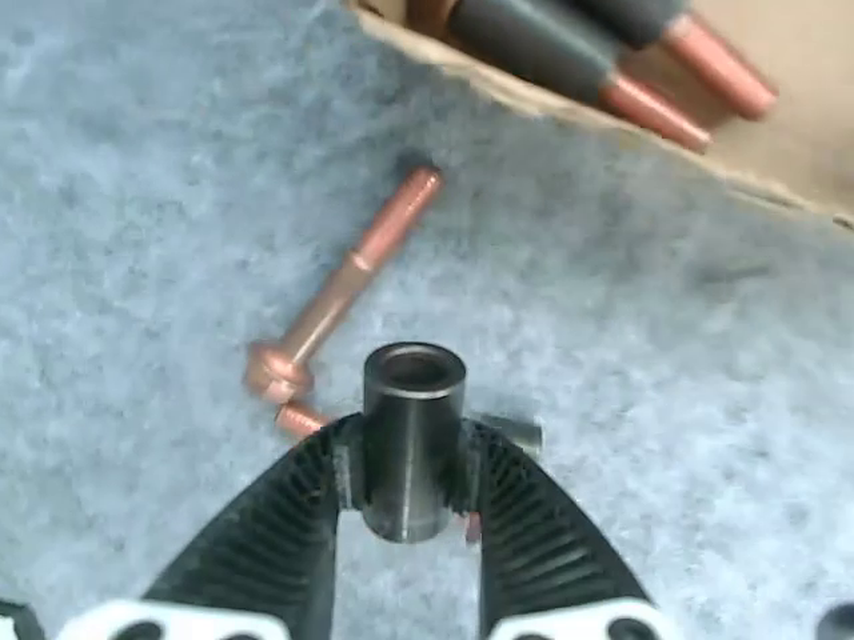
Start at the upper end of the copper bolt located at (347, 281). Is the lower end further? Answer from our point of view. Yes.
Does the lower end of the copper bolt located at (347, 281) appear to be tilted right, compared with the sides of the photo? No.
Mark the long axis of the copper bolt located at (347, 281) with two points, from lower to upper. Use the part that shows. (259, 396) and (434, 168)
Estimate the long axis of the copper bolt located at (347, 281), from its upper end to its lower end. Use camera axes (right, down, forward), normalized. [-0.62, 0.76, 0.21]
